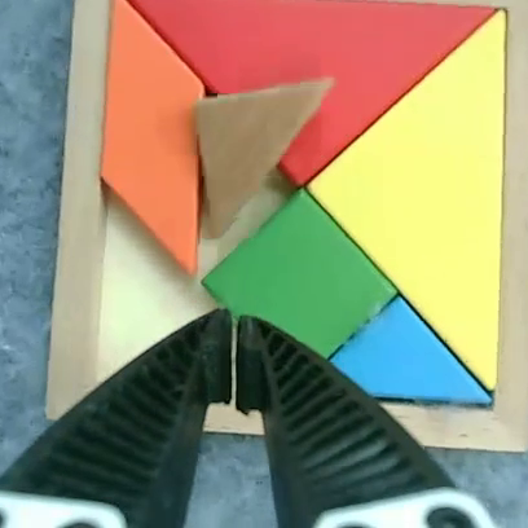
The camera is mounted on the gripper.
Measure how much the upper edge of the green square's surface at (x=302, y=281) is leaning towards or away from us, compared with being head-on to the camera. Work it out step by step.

Normal (right, down, forward): [-0.06, 0.04, -1.00]
Result: 4° towards

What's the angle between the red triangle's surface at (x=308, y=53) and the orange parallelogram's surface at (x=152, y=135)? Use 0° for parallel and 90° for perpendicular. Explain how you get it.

Normal (right, down, forward): [-0.02, -0.04, -1.00]
Other normal: [-0.09, 0.03, -1.00]
Result: 6°

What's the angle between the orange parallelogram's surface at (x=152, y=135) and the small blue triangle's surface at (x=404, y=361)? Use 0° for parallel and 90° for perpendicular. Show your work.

Normal (right, down, forward): [-0.09, 0.03, -1.00]
Other normal: [-0.02, 0.04, -1.00]
Result: 4°

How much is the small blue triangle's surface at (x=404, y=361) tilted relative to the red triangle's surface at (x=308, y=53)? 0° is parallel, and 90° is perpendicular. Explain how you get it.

Normal (right, down, forward): [-0.02, 0.04, -1.00]
Other normal: [-0.02, -0.04, -1.00]
Result: 4°

